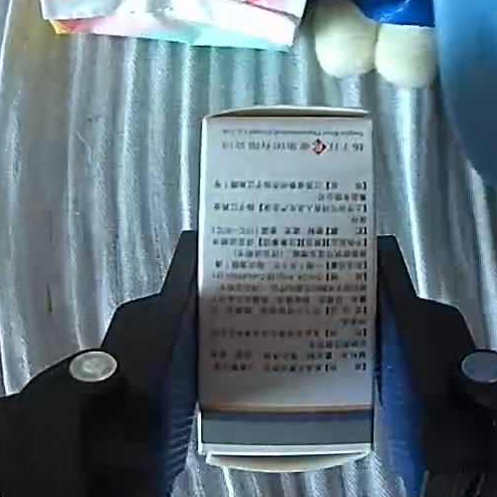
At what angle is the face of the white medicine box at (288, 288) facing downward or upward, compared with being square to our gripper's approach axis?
33 deg up.

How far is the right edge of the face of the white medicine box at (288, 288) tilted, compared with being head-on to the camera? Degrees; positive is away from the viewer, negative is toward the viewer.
0

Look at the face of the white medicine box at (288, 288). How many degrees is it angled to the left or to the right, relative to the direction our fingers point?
2 deg left.

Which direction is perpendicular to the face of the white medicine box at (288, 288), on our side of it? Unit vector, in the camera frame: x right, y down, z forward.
[-0.06, -0.05, -1.00]

